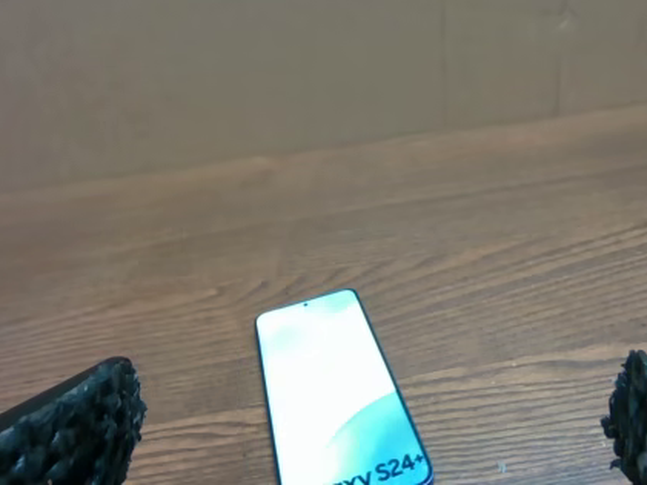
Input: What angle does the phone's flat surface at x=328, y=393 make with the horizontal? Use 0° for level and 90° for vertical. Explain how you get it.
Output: Normal (right, down, forward): x=-0.17, y=-0.81, z=-0.57
Up: x=-0.16, y=-0.82, z=-0.55
Result: 1°
